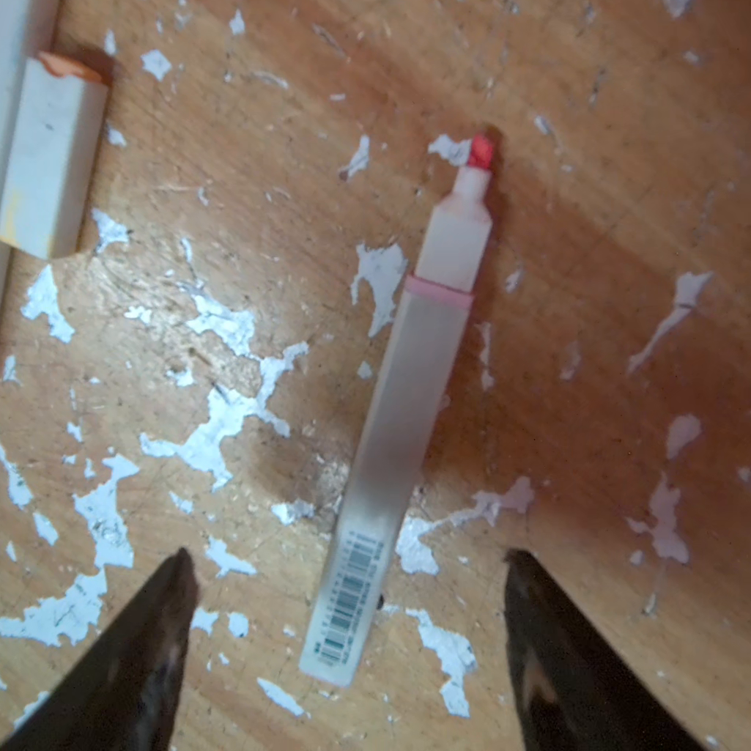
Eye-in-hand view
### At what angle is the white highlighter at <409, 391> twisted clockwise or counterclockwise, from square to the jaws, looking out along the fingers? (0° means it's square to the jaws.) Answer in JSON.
{"direction": "clockwise", "degrees": 15}

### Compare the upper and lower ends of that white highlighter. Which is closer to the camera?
Upper.

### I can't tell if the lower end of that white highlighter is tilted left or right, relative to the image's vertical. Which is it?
Left.

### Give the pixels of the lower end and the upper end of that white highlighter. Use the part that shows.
<321, 681> and <486, 137>

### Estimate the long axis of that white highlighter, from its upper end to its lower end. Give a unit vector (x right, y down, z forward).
(-0.27, 0.89, 0.36)

